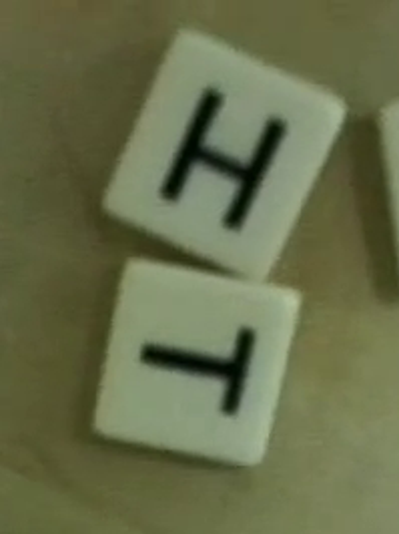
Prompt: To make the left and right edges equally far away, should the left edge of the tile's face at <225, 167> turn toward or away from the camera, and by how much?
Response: Turn it away from the camera by 1 deg

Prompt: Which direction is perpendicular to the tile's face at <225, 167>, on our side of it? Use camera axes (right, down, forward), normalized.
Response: [0.00, 0.04, -1.00]

